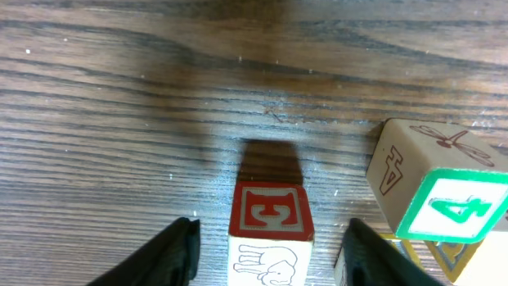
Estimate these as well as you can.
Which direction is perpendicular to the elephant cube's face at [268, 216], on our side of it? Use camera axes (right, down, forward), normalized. [0.03, -0.85, -0.53]
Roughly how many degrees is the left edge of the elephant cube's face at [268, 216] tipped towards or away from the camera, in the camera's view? Towards by 4 degrees.
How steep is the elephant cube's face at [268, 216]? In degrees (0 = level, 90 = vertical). 88 degrees.
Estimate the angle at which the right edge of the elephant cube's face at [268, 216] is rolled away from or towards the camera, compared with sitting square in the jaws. Away by 2 degrees.
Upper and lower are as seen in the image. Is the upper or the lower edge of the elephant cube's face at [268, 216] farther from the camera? Upper.
